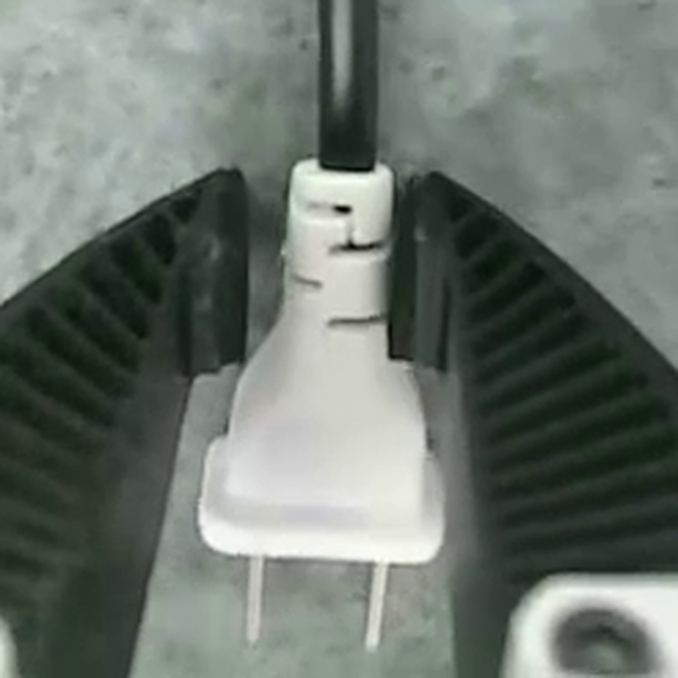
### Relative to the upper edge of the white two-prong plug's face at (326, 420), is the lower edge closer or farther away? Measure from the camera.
Farther away

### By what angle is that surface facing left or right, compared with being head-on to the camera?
Right by 1°

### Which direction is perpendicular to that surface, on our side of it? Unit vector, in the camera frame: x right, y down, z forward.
[0.02, 0.39, -0.92]

